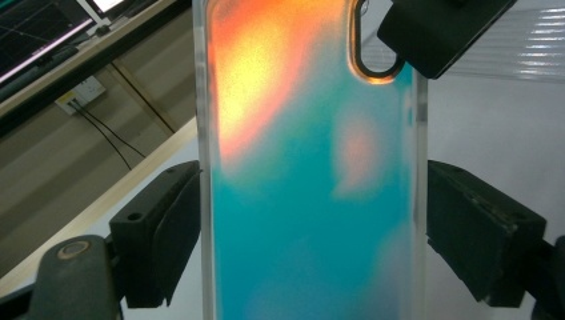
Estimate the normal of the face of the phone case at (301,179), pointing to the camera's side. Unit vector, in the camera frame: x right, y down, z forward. (-0.03, 0.10, -0.99)
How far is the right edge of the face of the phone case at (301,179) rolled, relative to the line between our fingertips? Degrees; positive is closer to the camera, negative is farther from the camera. 1
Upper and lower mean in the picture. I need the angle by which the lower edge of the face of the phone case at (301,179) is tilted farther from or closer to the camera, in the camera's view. farther from the camera by 10°
